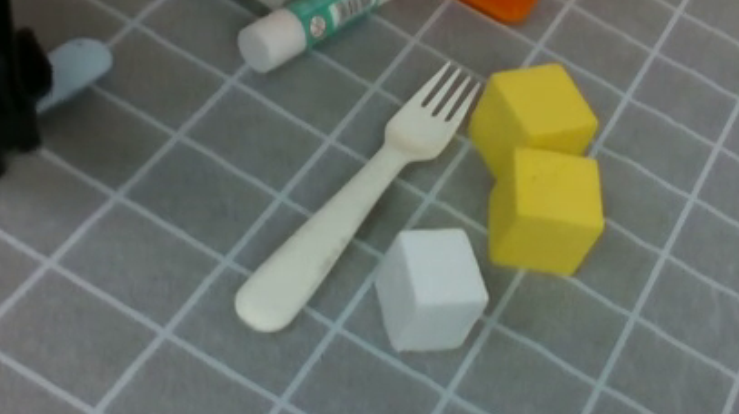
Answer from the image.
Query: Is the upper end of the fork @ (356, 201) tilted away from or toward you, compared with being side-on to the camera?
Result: away
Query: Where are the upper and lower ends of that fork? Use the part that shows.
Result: (466, 75) and (247, 325)
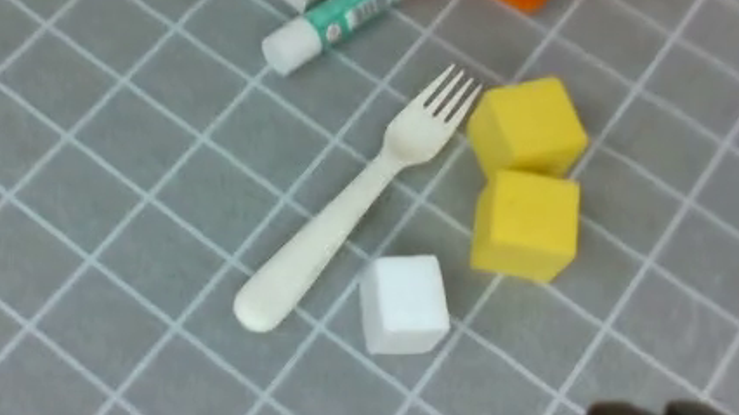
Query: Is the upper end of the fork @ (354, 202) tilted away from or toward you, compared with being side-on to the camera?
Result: away
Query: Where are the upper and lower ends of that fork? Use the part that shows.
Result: (469, 76) and (243, 325)
